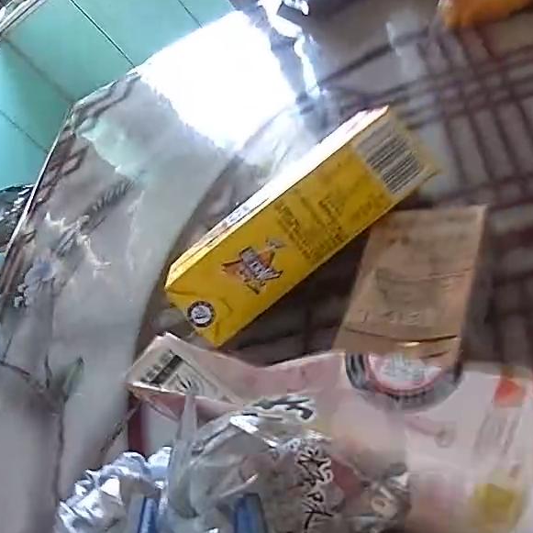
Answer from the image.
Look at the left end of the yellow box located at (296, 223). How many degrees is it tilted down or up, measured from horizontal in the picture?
Down by 40°.
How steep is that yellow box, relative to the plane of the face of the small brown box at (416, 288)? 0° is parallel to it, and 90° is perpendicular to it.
0°.
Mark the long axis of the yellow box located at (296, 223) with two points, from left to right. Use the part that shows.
(184, 317) and (409, 130)
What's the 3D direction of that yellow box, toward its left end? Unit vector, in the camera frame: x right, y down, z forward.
(-0.76, 0.65, 0.03)
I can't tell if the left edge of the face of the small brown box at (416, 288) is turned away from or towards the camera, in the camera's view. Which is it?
Away.
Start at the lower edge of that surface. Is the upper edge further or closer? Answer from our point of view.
Further.
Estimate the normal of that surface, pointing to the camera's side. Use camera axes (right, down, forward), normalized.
(-0.52, -0.58, -0.63)
